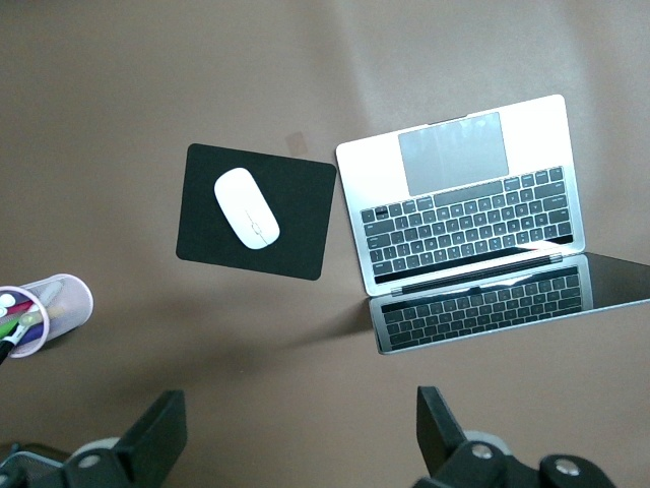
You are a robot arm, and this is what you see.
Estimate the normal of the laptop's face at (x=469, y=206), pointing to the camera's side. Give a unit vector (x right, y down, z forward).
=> (-0.04, 0.11, -0.99)
